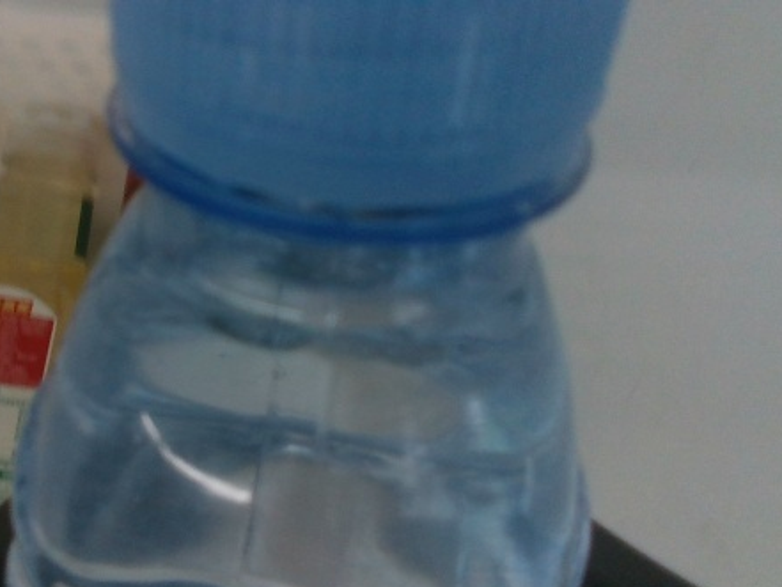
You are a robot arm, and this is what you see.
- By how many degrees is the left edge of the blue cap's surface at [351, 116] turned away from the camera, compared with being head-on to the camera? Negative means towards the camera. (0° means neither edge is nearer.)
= -29
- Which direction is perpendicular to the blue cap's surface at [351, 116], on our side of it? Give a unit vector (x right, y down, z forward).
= (0.52, 0.30, -0.80)
